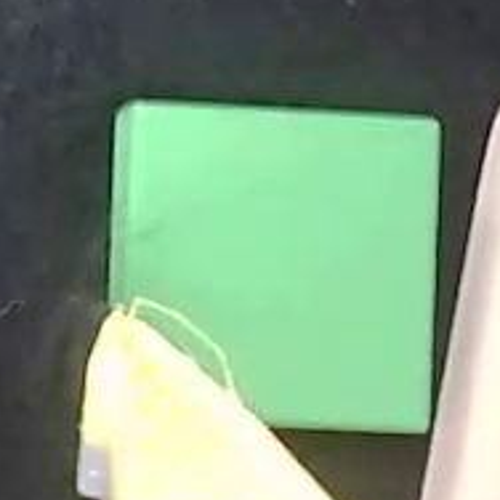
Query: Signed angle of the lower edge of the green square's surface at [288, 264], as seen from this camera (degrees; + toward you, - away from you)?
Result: -2
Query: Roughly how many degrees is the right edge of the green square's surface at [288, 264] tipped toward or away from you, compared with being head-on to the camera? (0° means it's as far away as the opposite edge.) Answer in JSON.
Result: {"direction": "away", "degrees": 19}
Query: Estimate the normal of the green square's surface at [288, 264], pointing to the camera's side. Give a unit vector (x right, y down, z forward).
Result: [0.29, 0.02, -0.96]
